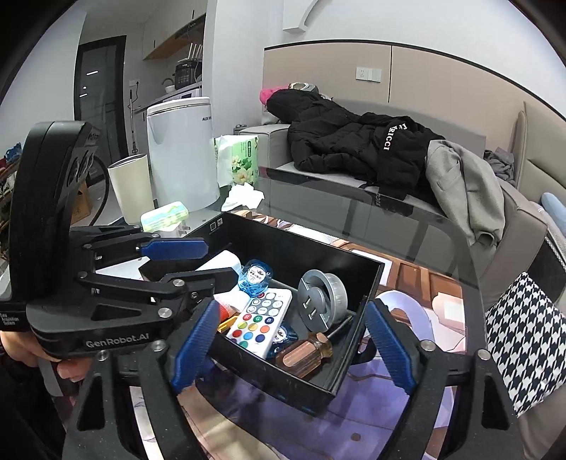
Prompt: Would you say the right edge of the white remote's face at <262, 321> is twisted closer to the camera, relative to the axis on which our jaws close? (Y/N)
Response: Y

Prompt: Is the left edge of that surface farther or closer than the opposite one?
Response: Farther.

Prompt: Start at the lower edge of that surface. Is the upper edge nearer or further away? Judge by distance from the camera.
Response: Further away.

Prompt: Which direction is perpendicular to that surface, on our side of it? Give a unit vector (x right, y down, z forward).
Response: x=-0.19, y=-0.87, z=-0.46

